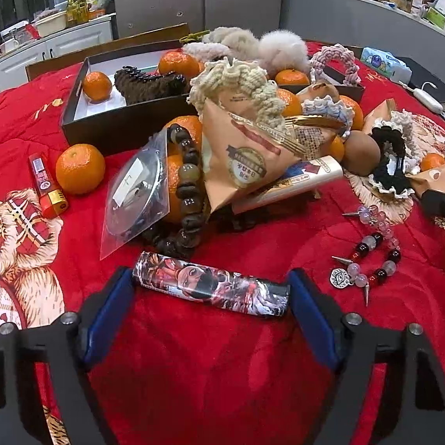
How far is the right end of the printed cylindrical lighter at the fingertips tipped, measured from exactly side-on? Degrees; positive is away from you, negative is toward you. -5
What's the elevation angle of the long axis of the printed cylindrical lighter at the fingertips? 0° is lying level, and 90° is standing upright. 0°.
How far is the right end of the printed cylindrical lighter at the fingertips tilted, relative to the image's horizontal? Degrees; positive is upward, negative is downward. -13
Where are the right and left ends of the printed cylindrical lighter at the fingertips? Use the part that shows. x=289, y=303 and x=134, y=266
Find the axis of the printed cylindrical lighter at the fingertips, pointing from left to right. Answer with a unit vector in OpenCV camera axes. [0.97, 0.21, -0.09]
